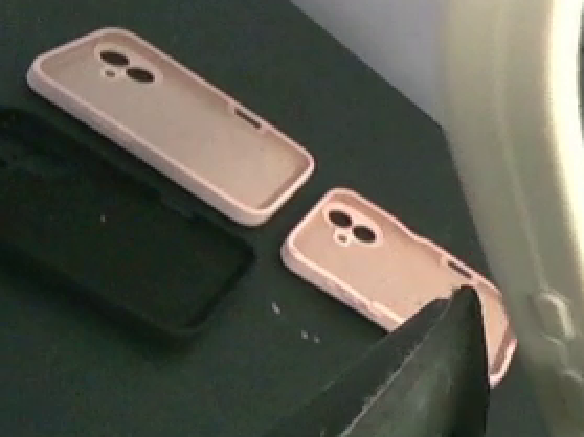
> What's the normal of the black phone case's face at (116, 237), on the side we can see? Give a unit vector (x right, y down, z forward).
x=0.41, y=-0.64, z=-0.65
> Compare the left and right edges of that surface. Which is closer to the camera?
left
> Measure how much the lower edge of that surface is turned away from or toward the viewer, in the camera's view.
toward by 41 degrees
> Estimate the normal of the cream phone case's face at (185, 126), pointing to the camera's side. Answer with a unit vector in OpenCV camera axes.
x=0.40, y=-0.65, z=-0.65
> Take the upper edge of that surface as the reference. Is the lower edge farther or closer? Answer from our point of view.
closer
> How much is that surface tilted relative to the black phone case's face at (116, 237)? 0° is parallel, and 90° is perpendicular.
1 degree
